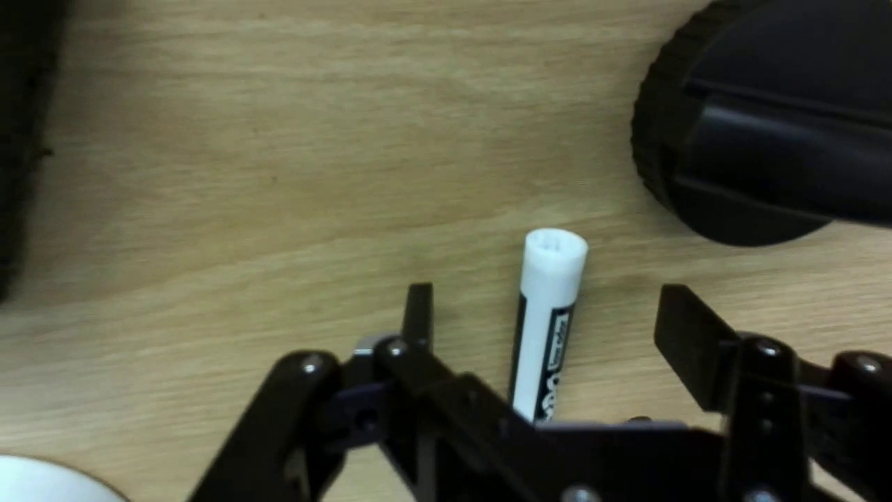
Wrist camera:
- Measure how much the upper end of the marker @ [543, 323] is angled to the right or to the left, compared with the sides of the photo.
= Right by 9 degrees
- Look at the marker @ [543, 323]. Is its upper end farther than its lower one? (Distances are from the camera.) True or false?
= False
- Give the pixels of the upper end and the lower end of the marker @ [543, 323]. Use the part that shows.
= [557, 228] and [528, 422]
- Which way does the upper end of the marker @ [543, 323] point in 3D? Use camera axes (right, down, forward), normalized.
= [0.05, -0.92, -0.40]
